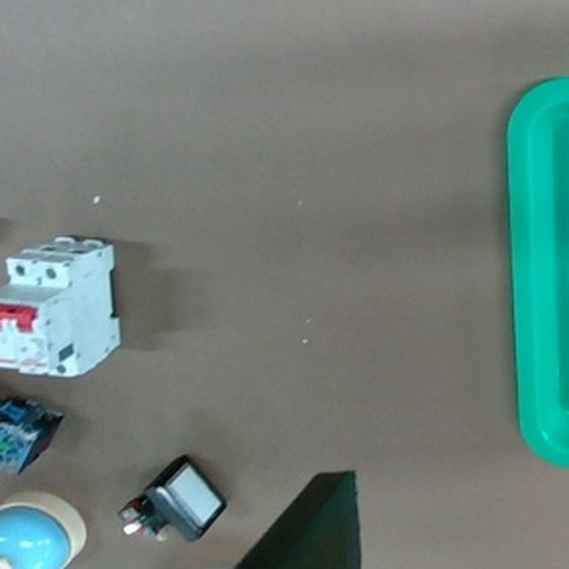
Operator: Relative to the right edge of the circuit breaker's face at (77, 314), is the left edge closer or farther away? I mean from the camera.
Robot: Closer.
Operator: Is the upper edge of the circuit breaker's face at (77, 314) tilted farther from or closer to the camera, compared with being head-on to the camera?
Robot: Closer to the camera.
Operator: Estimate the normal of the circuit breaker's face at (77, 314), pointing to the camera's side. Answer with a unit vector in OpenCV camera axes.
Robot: (0.91, 0.12, -0.40)
